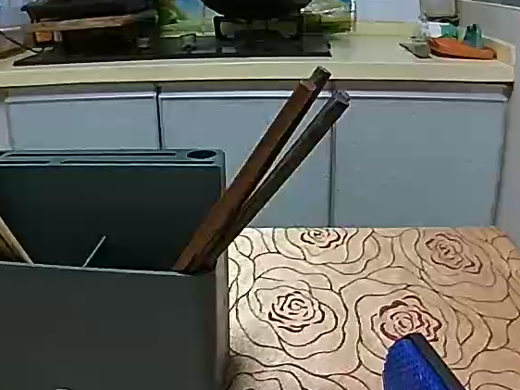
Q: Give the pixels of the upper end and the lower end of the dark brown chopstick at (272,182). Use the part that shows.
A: (345,94) and (198,269)
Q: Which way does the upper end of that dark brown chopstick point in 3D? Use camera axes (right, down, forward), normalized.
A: [0.55, -0.65, -0.52]
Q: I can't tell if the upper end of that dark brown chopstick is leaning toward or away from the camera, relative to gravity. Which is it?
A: Toward
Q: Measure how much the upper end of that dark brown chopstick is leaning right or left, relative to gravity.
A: Right by 35°
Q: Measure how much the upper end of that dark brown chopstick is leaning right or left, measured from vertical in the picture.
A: Right by 40°
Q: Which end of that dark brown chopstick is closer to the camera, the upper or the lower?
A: Upper
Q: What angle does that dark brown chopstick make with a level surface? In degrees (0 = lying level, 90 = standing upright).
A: 52°
